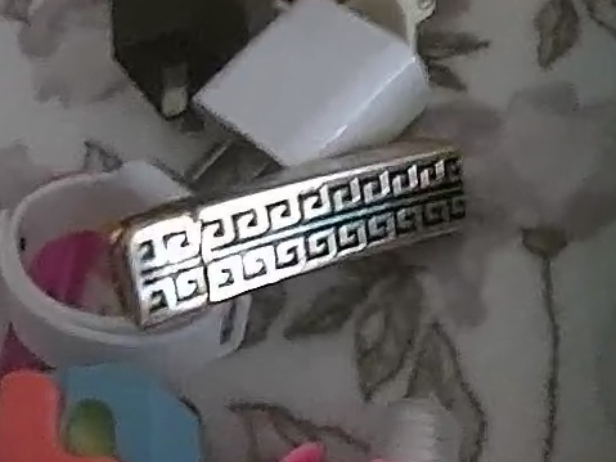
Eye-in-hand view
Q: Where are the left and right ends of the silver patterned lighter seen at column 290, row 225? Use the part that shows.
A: column 116, row 286 and column 465, row 171
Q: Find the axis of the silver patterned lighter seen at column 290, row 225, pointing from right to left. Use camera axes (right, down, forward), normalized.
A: x=-0.87, y=0.29, z=-0.39
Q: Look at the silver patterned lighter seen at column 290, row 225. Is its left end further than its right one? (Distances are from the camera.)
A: No.
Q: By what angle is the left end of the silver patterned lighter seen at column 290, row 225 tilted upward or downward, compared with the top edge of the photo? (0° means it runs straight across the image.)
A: 18° down.
